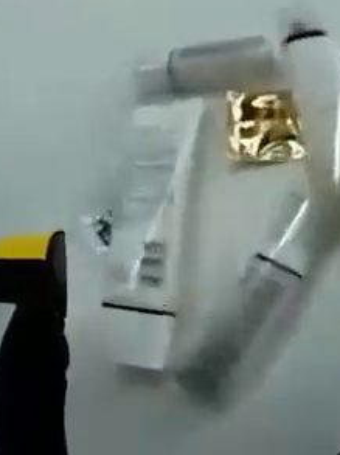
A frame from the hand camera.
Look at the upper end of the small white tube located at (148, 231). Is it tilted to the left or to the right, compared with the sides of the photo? To the right.
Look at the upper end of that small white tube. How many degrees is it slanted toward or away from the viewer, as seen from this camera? 24° away from the viewer.
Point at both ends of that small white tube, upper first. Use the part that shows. (172, 94) and (131, 366)
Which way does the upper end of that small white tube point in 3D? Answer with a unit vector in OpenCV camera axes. x=0.12, y=-0.92, z=0.36
